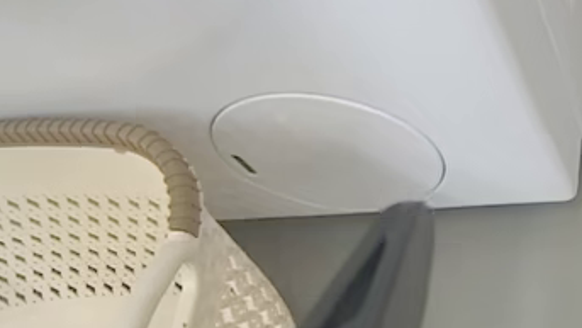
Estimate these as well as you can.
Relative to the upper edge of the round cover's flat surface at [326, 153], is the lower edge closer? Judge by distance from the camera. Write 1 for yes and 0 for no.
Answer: 0
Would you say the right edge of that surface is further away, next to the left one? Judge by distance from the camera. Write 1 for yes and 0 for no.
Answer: 0
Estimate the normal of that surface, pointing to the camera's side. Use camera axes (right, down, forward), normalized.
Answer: x=-0.21, y=0.86, z=-0.46
